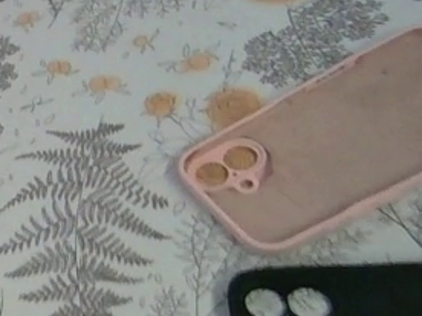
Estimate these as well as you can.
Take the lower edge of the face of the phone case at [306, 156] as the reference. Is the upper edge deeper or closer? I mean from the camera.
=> Deeper.
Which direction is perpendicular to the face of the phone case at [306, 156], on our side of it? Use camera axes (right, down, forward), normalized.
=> x=-0.09, y=-0.53, z=-0.84
